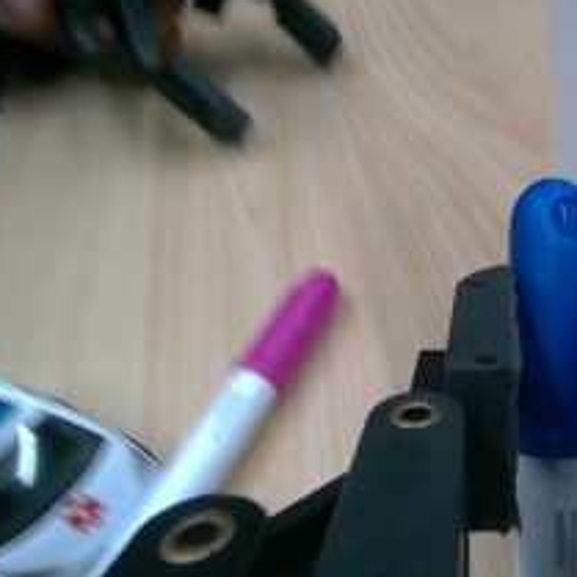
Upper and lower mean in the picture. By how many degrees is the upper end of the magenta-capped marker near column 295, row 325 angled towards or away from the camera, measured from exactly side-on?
Away from the camera by 31°
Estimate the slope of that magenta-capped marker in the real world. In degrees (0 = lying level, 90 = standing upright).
2°
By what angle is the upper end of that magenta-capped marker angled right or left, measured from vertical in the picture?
Right by 34°
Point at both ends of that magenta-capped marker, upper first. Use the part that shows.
column 329, row 273 and column 258, row 380
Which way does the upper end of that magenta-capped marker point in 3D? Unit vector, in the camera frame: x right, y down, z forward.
(0.47, -0.70, 0.54)
